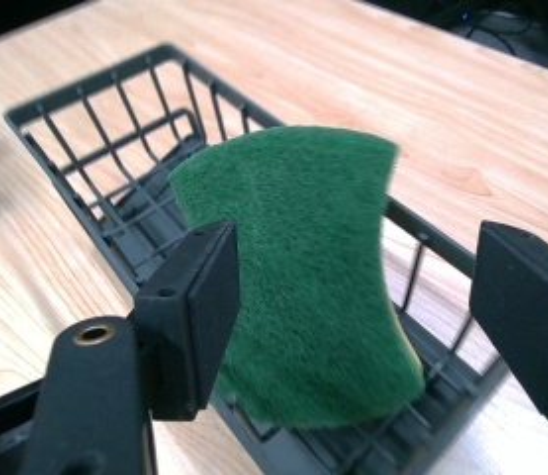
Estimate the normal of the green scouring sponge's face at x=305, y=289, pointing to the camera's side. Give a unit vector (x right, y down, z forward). [-0.23, 0.07, -0.97]
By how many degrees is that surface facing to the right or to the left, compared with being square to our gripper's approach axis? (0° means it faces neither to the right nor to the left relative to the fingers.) Left by 8°.
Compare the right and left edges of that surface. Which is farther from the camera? Left.
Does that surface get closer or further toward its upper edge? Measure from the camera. Closer.
